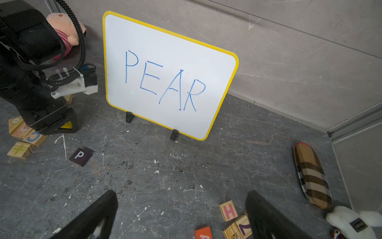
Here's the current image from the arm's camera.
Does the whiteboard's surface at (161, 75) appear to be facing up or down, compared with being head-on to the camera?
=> down
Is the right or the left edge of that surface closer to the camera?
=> the right edge
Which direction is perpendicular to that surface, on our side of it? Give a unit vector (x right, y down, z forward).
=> (-0.18, 0.47, -0.87)
